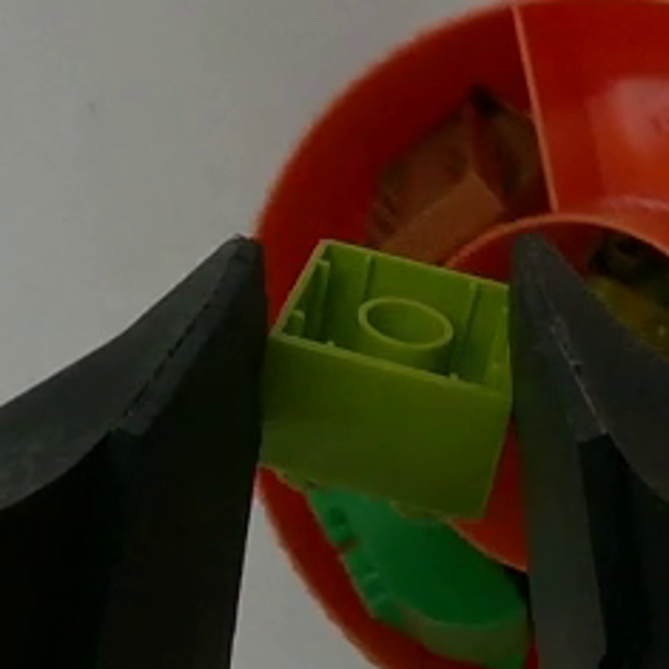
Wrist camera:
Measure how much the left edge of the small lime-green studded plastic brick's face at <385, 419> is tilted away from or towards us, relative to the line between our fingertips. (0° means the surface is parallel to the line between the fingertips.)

away by 2°

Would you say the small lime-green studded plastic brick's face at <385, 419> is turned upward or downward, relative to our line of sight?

down

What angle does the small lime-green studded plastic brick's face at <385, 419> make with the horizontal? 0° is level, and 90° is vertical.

19°

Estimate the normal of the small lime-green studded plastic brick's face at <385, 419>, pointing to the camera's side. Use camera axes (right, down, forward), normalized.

x=-0.12, y=0.35, z=-0.93

